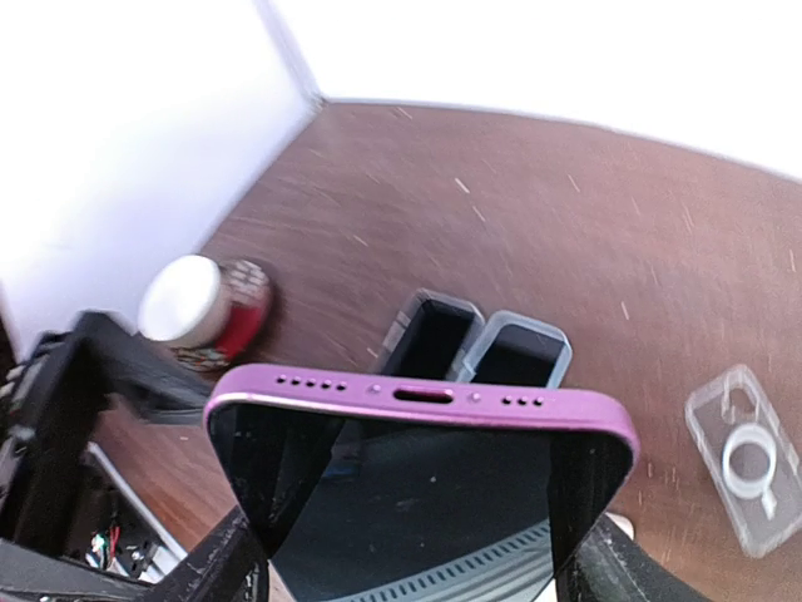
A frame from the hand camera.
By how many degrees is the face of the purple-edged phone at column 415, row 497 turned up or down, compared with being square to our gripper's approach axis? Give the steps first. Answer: Normal (right, down, forward): (-0.07, 0.51, -0.86)
Fingers: (0.02, -0.41, 0.91)
Result: down by 6 deg
